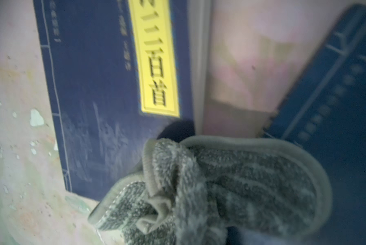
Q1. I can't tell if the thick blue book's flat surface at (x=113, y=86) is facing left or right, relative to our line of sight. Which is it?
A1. left

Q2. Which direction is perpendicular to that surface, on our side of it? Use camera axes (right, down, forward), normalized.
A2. [-0.37, 0.19, -0.91]

